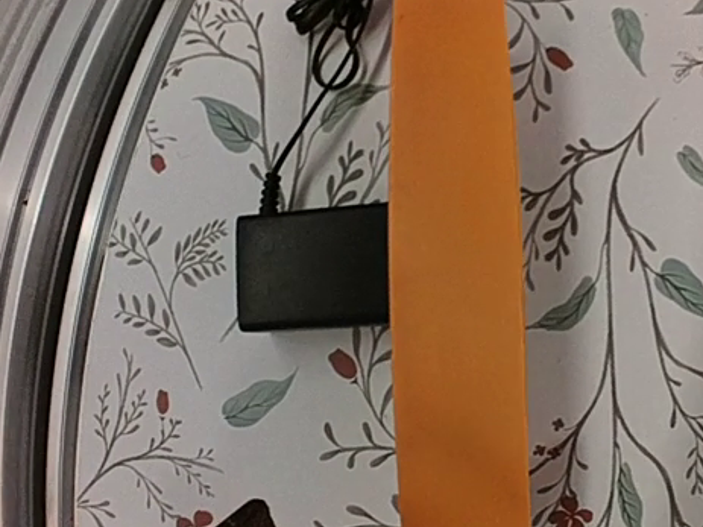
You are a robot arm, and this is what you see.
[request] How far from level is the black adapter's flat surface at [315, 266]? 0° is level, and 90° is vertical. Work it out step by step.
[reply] Normal (right, down, forward): x=-0.22, y=-0.12, z=-0.97
Up: x=-0.19, y=-0.14, z=-0.97
Result: 2 deg
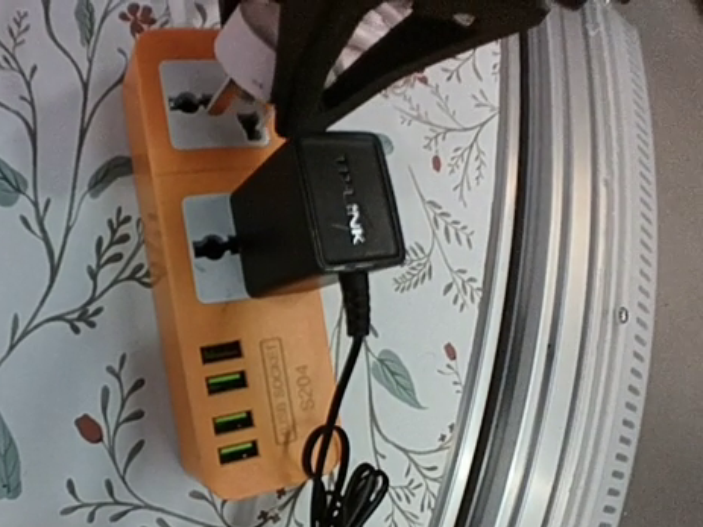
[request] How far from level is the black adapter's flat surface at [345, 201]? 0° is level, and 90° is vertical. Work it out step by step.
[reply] Normal (right, down, forward): x=0.48, y=-0.19, z=-0.86
Up: x=0.50, y=-0.17, z=-0.85
Result: 1 deg
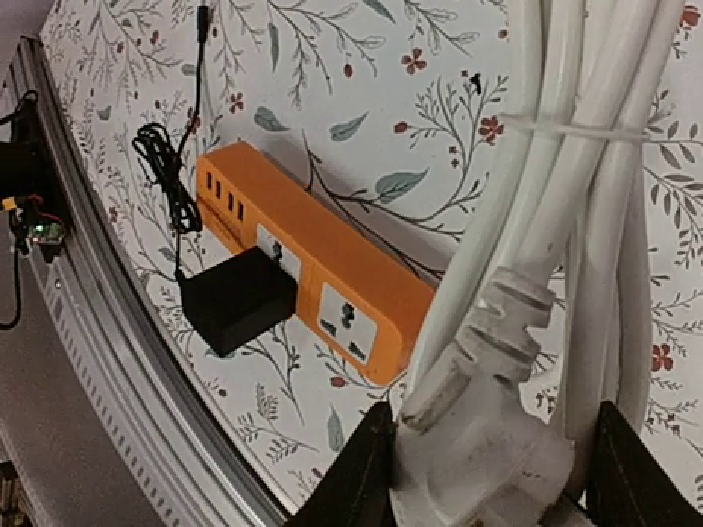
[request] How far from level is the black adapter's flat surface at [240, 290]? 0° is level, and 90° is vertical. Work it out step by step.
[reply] Normal (right, down, forward): x=0.16, y=-0.57, z=-0.81
Up: x=-0.55, y=0.08, z=-0.83
Result: 57 deg
